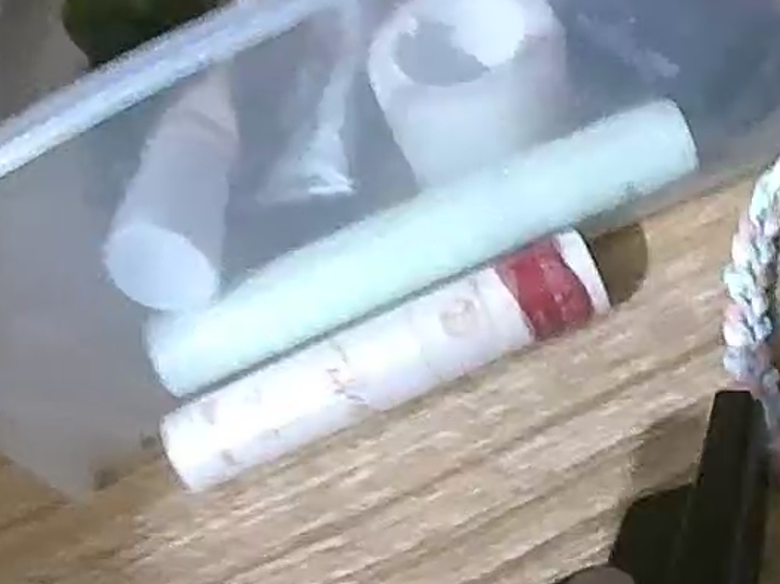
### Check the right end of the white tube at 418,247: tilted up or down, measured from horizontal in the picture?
Up.

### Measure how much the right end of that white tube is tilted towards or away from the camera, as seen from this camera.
3° towards.

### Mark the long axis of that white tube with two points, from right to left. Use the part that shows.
689,130 and 154,370

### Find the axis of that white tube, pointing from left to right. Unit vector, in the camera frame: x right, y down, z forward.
(0.91, -0.40, -0.10)

